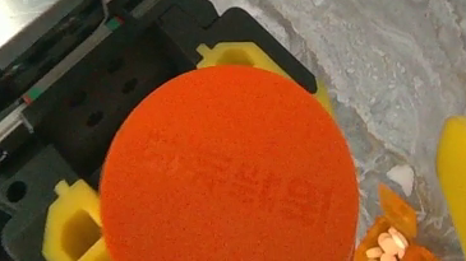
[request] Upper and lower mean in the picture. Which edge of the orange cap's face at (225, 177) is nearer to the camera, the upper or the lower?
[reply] lower
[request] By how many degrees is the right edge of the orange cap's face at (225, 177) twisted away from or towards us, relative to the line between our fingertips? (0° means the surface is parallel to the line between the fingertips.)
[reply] 6° towards
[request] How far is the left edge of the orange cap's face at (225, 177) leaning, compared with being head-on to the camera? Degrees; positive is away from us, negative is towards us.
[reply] 5
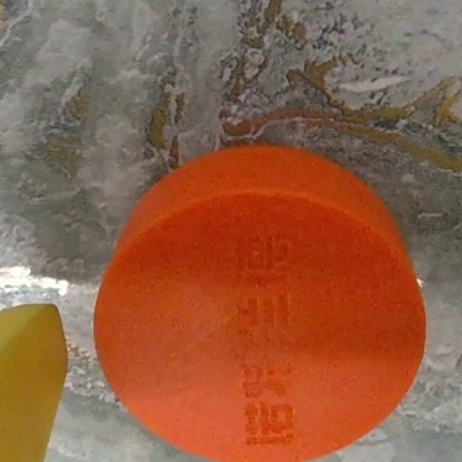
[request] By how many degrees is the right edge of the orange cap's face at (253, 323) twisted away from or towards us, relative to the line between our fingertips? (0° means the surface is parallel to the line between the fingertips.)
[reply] 1° towards
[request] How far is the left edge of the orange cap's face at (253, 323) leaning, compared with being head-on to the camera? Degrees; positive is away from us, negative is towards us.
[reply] 1
